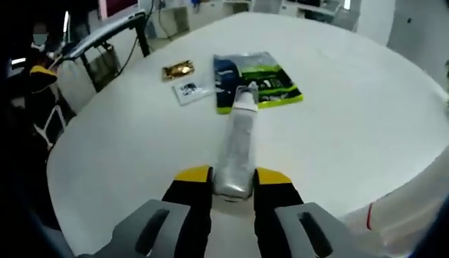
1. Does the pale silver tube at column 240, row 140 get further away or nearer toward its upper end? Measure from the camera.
Further away.
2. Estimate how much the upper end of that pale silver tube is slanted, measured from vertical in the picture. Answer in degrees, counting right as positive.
9
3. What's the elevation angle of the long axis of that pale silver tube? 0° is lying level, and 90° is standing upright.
1 degree.
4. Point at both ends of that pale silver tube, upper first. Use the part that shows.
column 249, row 81 and column 229, row 199
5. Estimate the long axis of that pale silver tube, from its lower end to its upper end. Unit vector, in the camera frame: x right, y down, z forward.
x=0.20, y=-0.77, z=0.60
